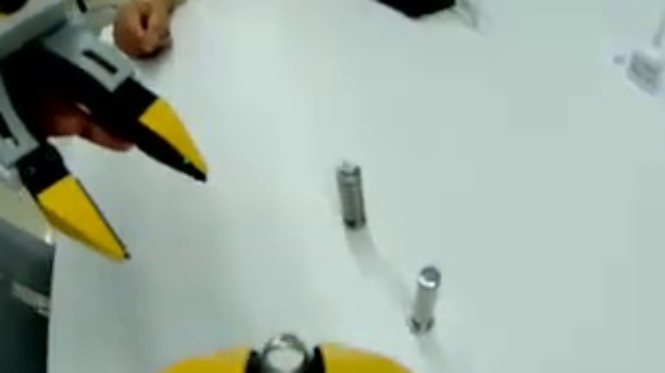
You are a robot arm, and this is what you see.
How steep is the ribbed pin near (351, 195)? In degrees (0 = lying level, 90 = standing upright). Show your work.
Ends: upper (346, 161); lower (355, 229)
Axis, lower to upper (right, down, forward): (-0.12, -0.64, -0.76)
Up: (-0.11, -0.64, -0.76)
Result: 90 degrees.
